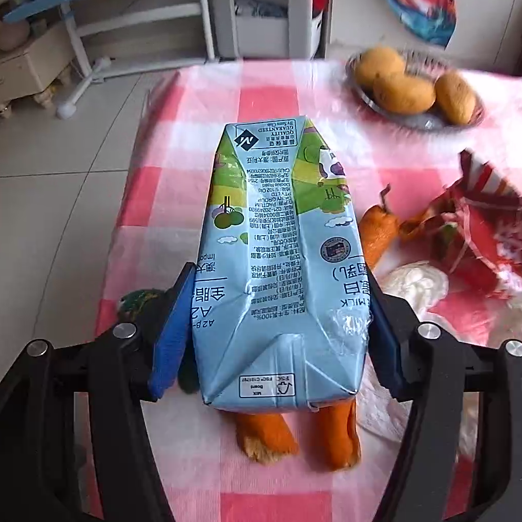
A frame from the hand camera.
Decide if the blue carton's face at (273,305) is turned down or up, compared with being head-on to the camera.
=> Up.
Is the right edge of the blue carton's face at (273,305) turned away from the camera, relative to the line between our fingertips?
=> No.
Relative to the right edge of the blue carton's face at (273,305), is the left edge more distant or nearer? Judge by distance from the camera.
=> More distant.
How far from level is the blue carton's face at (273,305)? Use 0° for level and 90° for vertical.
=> 14 degrees.
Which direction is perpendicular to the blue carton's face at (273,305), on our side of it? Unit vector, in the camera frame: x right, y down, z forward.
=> (-0.19, -0.57, -0.80)
